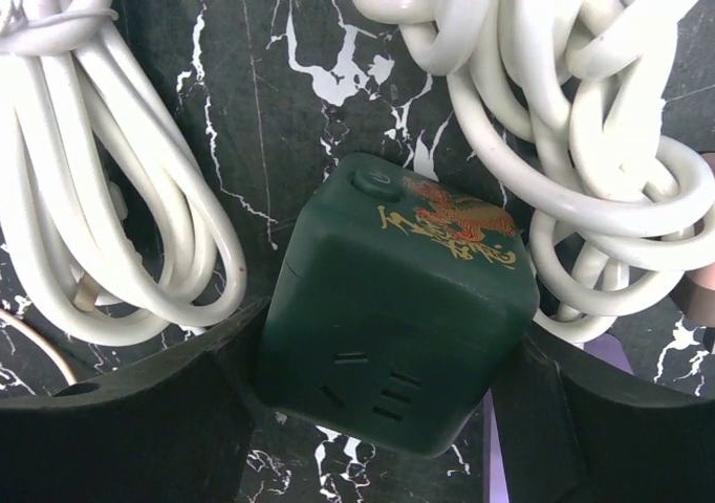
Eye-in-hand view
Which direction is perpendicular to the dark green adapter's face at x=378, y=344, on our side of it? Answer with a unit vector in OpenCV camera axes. x=-0.19, y=0.45, z=-0.87
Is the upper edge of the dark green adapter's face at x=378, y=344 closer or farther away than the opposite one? closer
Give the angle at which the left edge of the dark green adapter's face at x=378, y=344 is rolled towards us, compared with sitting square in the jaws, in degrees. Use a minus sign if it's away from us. -6
